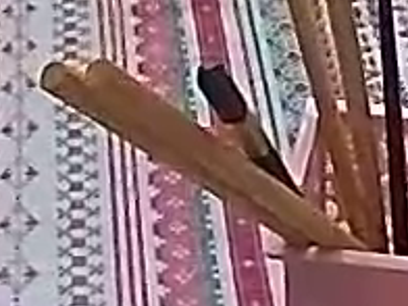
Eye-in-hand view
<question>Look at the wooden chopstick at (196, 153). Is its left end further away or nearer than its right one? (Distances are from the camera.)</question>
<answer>nearer</answer>
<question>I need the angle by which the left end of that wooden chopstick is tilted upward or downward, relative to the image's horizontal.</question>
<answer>up by 33°</answer>
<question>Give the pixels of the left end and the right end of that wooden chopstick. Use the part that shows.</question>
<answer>(50, 56) and (343, 249)</answer>
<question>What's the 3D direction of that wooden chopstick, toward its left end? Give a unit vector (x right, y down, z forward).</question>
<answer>x=-0.55, y=-0.37, z=-0.75</answer>
